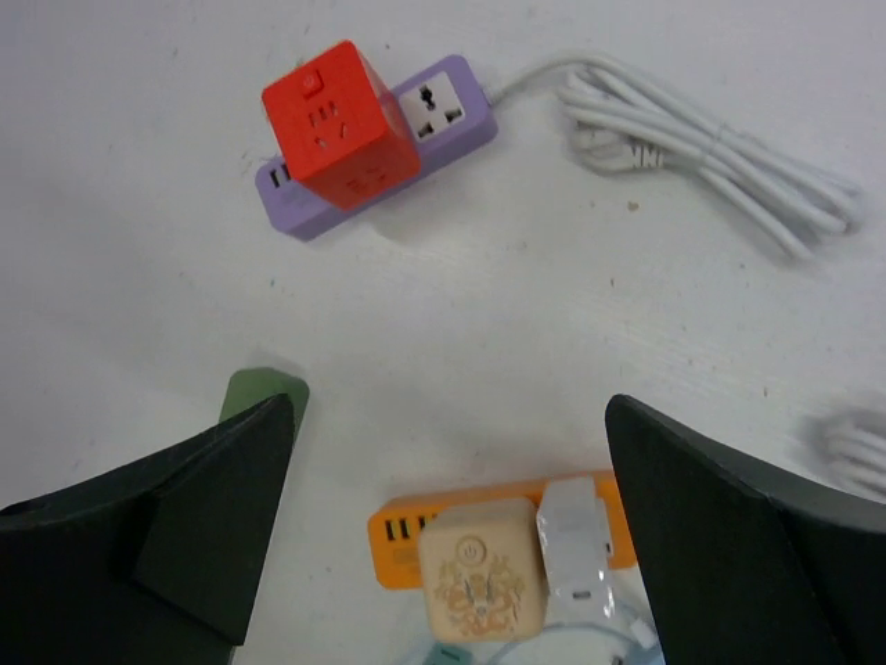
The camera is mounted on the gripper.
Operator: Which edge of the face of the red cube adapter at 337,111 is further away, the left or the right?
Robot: The left edge
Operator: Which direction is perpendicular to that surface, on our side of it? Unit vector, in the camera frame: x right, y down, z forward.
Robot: [-0.26, -0.05, -0.96]
